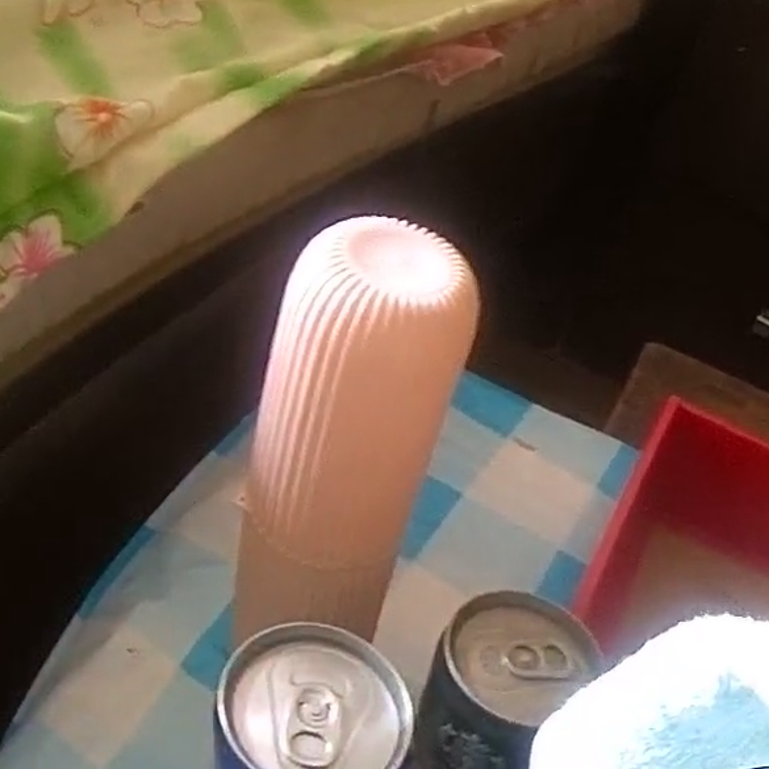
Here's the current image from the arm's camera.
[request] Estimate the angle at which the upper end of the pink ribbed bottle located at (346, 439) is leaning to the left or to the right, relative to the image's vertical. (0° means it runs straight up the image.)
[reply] 15° to the right.
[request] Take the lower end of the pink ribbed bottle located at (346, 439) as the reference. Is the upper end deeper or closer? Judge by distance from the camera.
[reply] Closer.
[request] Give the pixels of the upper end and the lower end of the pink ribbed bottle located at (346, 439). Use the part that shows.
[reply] (413, 225) and (298, 658)
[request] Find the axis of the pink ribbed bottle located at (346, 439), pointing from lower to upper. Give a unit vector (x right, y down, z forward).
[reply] x=0.25, y=-0.80, z=-0.54
